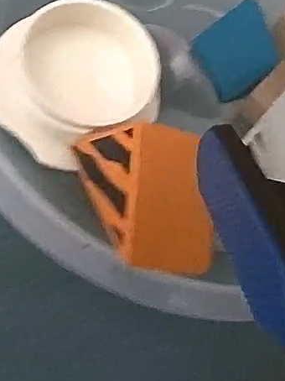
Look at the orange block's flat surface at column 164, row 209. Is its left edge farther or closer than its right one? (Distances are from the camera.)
closer

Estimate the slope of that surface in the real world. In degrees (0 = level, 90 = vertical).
9°

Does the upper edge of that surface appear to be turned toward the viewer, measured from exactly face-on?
no

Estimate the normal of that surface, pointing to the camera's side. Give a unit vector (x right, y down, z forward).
(0.41, -0.27, -0.87)

